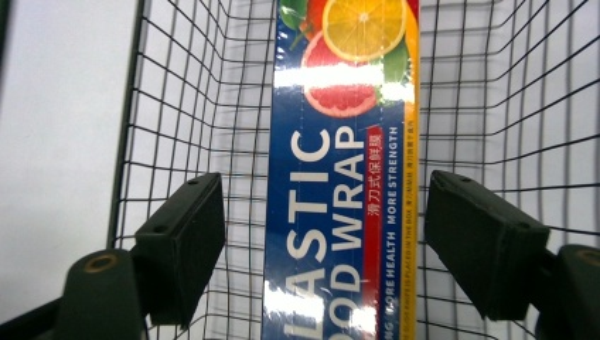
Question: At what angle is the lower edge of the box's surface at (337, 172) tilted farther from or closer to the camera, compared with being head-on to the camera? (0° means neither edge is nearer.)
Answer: 5° closer

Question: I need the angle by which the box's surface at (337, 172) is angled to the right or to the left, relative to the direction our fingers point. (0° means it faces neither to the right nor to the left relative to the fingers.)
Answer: 17° left

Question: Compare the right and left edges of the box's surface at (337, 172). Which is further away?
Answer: Left

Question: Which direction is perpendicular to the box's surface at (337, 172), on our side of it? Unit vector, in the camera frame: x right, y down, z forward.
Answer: [-0.27, -0.09, -0.96]

